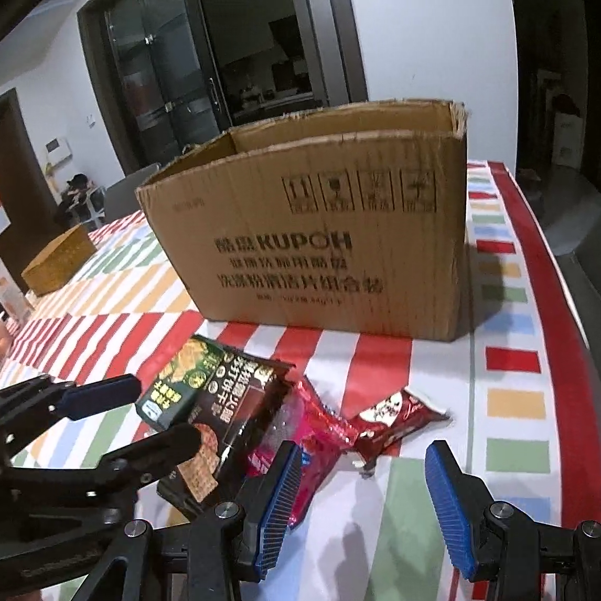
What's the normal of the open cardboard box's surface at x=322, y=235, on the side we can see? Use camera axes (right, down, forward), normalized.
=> x=-0.36, y=0.69, z=-0.62
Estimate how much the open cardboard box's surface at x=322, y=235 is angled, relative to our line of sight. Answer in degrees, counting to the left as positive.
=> 24
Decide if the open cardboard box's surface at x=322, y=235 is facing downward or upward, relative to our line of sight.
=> downward
